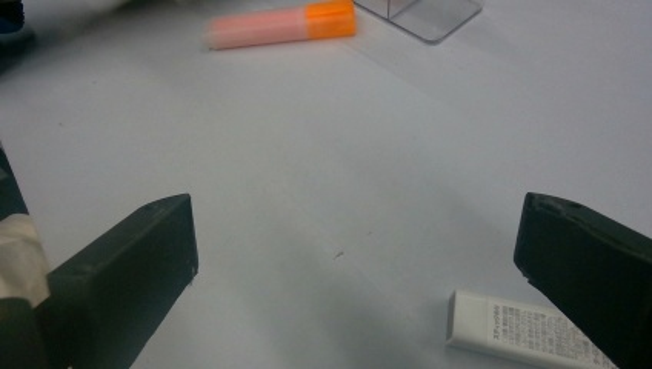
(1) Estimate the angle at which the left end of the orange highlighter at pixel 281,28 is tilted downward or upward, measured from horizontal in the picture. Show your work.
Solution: Ends: left 204,33; right 355,24
Result: 3 degrees down.
